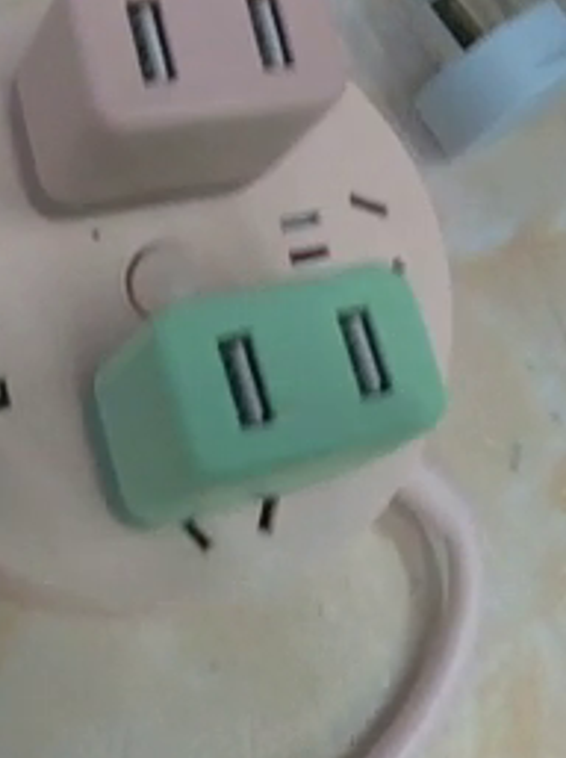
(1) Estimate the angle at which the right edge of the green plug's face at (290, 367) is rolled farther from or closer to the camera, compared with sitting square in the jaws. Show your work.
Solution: Normal (right, down, forward): (0.33, -0.16, -0.93)
Line between the fingertips: (1.00, 0.00, -0.01)
Result: Farther by 20 degrees
